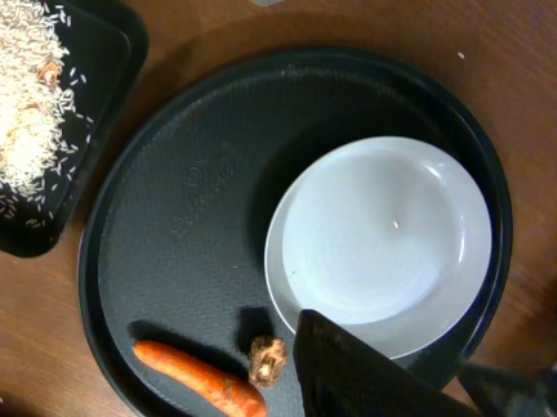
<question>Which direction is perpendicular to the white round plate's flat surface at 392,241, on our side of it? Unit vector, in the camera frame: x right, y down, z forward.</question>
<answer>x=0.39, y=0.27, z=-0.88</answer>
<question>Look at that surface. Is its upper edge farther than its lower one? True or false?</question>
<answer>False.</answer>
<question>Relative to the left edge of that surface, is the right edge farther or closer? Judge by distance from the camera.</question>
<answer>Farther.</answer>
